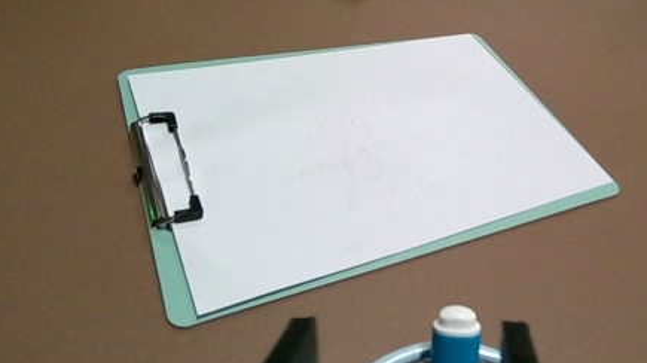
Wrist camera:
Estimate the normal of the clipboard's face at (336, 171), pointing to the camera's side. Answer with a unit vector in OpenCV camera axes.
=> x=0.06, y=-0.70, z=-0.71
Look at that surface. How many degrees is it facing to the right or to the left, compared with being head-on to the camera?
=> Right by 6°
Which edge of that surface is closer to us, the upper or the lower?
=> Lower
